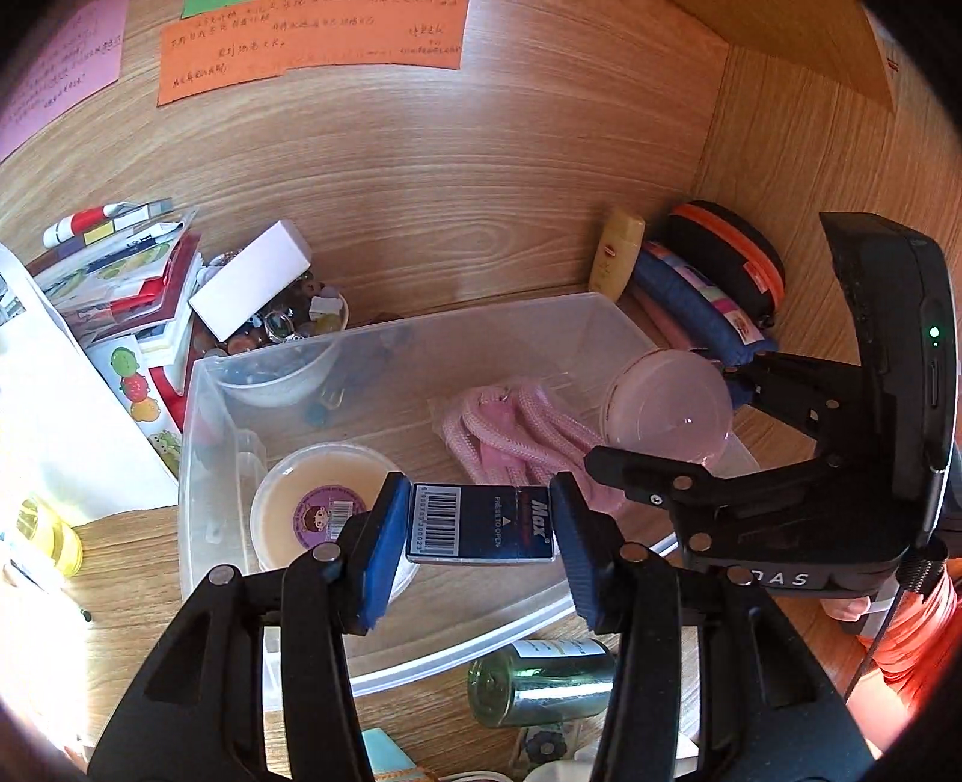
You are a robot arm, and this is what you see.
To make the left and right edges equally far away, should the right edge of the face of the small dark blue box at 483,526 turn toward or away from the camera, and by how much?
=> turn it away from the camera by 1°
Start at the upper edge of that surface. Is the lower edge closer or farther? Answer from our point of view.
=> closer
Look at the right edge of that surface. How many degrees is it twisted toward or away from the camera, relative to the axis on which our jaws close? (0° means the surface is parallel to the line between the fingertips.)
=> toward by 2°
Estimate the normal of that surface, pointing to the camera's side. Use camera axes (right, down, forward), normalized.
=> x=-0.02, y=-0.62, z=-0.79
